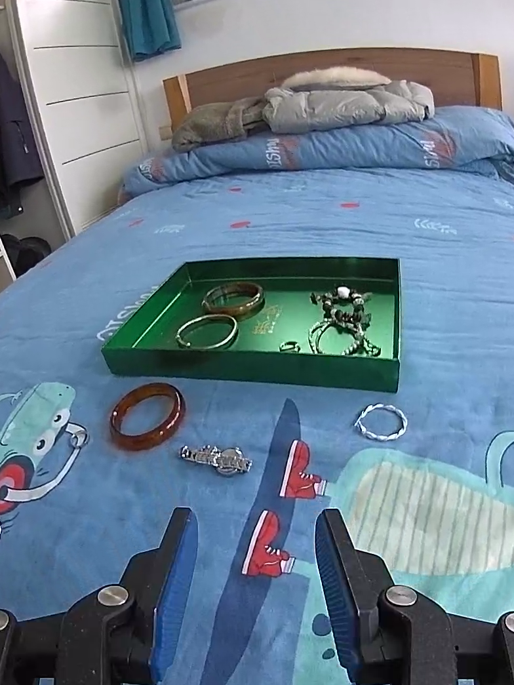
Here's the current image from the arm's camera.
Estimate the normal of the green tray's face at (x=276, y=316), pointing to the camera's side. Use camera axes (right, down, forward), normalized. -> (-0.16, -0.82, -0.55)
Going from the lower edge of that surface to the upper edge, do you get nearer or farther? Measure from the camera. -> Farther
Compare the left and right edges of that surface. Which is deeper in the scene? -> Left
